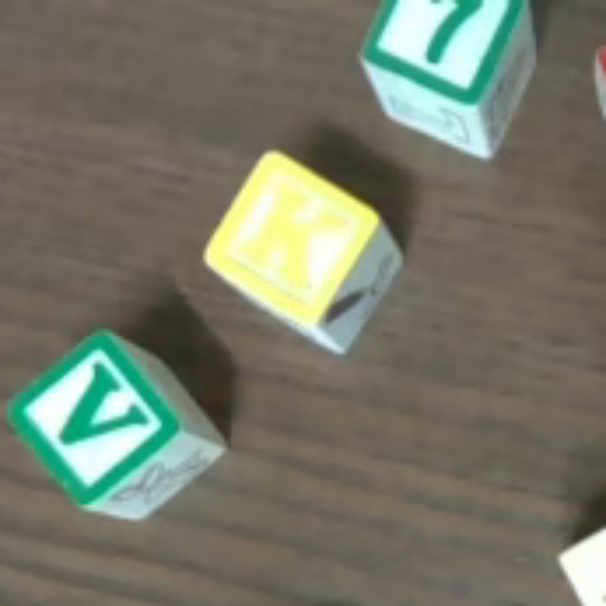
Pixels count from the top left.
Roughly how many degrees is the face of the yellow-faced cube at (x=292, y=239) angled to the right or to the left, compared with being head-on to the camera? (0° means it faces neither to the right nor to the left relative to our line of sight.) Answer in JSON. {"direction": "left", "degrees": 16}
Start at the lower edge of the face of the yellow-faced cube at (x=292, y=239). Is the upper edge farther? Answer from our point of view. Yes.
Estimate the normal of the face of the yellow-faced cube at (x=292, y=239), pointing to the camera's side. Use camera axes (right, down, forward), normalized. x=-0.27, y=-0.25, z=-0.93
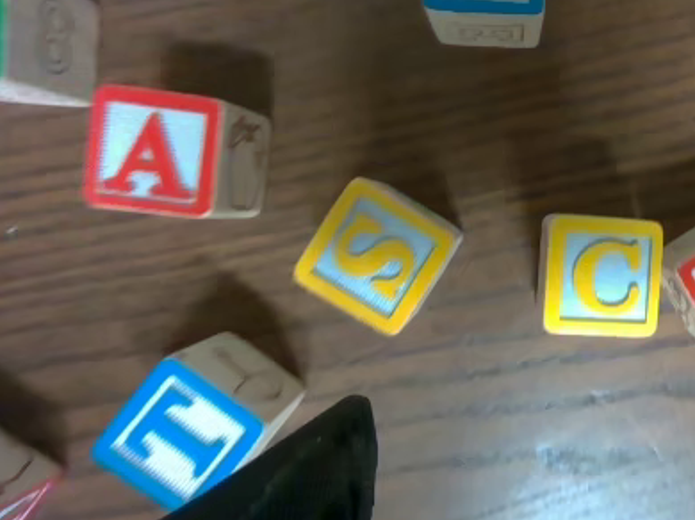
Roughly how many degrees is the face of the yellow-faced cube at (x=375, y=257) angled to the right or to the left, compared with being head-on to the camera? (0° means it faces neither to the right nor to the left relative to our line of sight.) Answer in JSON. {"direction": "left", "degrees": 11}
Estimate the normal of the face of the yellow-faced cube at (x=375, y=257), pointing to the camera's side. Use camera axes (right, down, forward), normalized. x=-0.23, y=0.10, z=-0.97
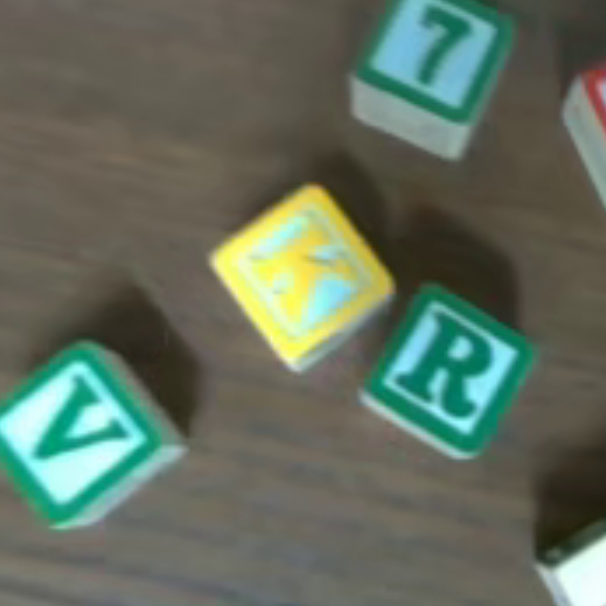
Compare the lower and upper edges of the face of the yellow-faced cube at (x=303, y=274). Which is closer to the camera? Lower.
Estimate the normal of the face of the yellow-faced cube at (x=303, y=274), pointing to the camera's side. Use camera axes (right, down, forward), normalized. x=-0.06, y=-0.13, z=-0.99
